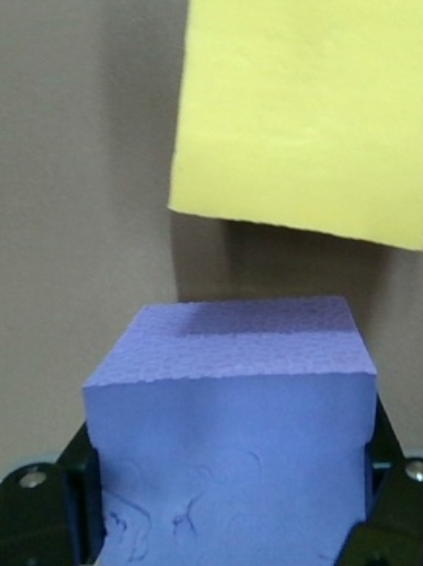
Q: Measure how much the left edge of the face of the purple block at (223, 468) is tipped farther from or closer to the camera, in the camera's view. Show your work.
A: Normal (right, down, forward): (-0.08, 0.27, -0.96)
Result: farther from the camera by 4 degrees
